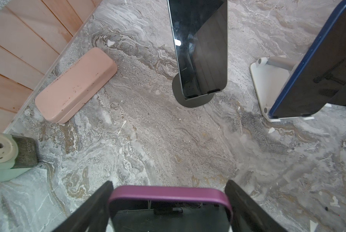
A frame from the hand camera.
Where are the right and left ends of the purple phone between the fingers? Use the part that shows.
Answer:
(232, 211) and (106, 207)
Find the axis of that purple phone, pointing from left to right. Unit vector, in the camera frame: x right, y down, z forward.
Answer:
(1.00, -0.01, -0.03)
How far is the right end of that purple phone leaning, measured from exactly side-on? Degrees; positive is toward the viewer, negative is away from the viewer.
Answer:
4
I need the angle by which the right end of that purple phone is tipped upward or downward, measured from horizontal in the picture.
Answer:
2° downward
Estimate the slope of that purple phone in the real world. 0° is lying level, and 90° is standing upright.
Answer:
2°
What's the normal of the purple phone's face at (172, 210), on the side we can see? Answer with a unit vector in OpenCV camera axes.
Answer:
(-0.03, 0.42, -0.91)
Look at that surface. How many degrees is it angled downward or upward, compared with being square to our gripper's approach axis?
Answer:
3° upward
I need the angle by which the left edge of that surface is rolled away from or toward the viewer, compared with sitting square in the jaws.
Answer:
4° away from the viewer
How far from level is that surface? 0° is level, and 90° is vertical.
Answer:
42°
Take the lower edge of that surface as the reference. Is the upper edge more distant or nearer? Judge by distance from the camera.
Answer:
nearer
